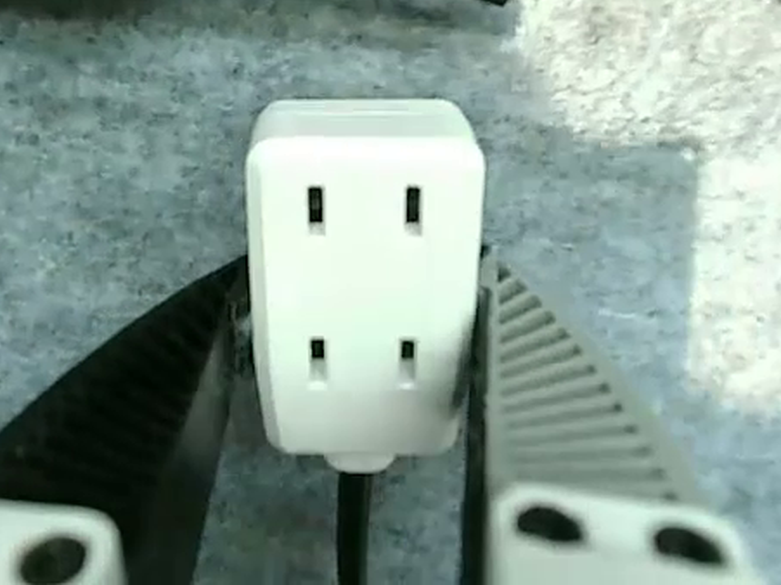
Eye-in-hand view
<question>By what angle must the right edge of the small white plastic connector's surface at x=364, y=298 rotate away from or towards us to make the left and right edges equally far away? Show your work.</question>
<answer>Normal (right, down, forward): x=0.08, y=0.53, z=-0.85
Result: Turn it towards us by 3 deg.</answer>
